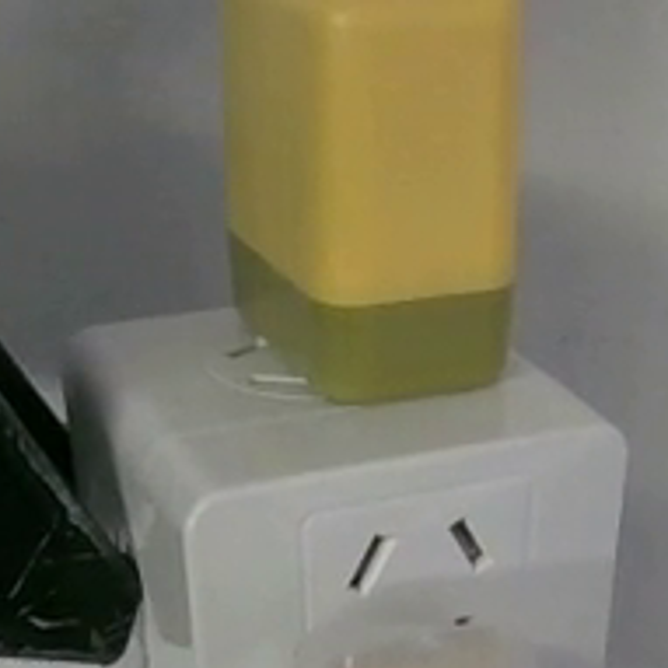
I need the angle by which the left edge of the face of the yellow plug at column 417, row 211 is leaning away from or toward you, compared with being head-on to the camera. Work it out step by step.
Normal (right, down, forward): (0.24, 0.35, -0.90)
Result: 18° toward me
